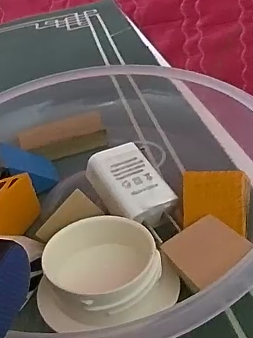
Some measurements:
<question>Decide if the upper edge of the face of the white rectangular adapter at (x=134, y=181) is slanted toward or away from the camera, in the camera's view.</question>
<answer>away from the camera</answer>
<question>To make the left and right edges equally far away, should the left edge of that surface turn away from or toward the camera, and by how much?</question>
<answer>turn it 14° away from the camera</answer>
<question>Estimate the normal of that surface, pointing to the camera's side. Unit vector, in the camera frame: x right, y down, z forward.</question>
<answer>(0.18, -0.62, -0.76)</answer>
